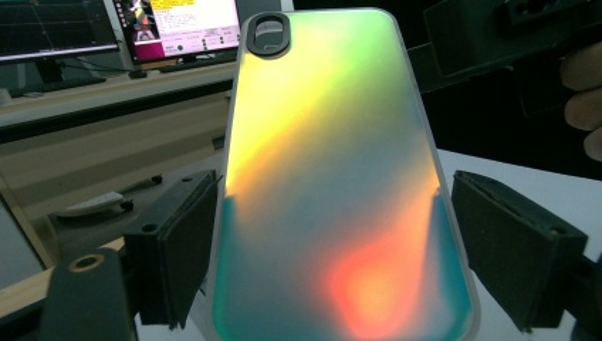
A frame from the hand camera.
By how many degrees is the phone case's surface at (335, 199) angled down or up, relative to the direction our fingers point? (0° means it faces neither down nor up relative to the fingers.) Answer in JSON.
{"direction": "up", "degrees": 44}
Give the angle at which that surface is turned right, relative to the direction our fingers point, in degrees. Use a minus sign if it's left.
-3
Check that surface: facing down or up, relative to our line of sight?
up
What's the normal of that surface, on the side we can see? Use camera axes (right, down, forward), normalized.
(-0.03, -0.43, -0.90)
